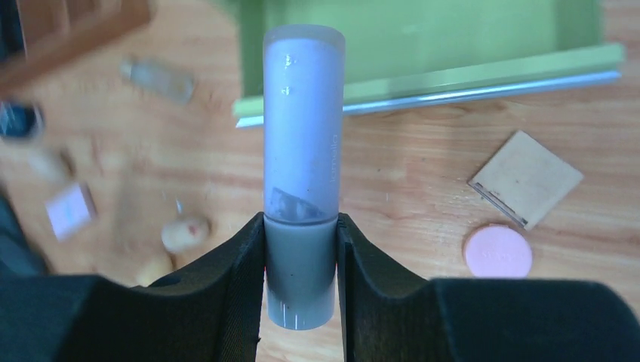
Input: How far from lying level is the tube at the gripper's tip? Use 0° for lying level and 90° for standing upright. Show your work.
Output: Ends: upper 306,24; lower 297,329
Axis, lower to upper (right, down, forward): (0.04, -0.99, -0.17)
Up: (-0.29, -0.03, -0.96)
Result: 10°.
